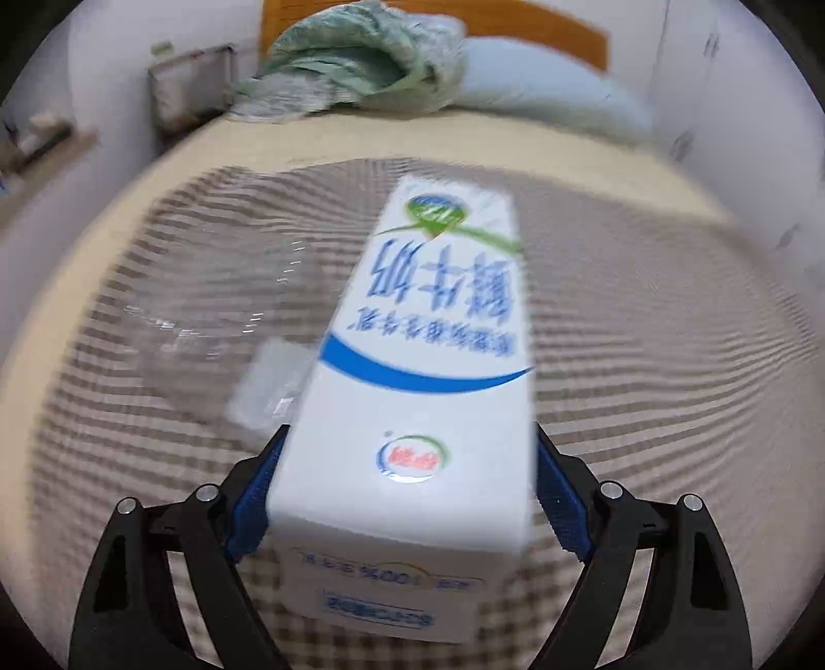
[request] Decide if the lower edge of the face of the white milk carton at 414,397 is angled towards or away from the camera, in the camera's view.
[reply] Towards.
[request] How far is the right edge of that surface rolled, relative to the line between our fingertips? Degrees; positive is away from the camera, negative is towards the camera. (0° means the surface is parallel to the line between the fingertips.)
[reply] 2
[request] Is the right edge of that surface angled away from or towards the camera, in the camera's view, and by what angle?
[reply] 4° away.
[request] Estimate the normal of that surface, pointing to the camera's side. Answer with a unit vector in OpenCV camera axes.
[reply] [0.05, -0.63, -0.77]
